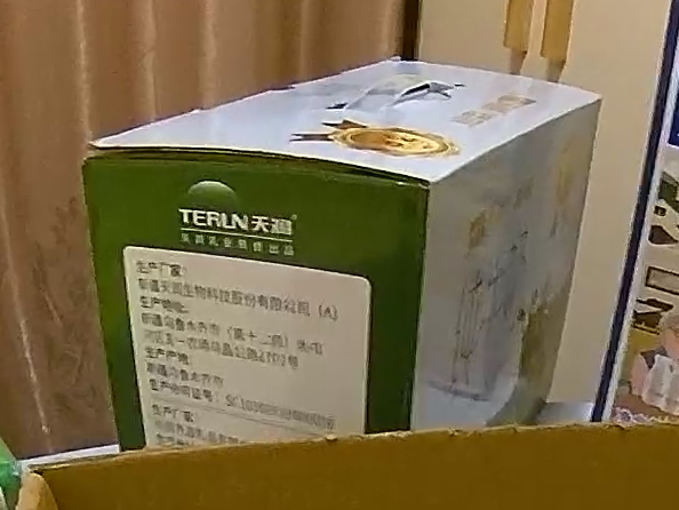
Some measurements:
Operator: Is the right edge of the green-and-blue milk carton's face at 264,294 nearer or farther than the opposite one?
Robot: nearer
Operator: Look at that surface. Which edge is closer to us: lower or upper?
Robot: the upper edge
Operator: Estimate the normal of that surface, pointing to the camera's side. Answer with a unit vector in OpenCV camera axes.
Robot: (-0.43, 0.28, -0.86)
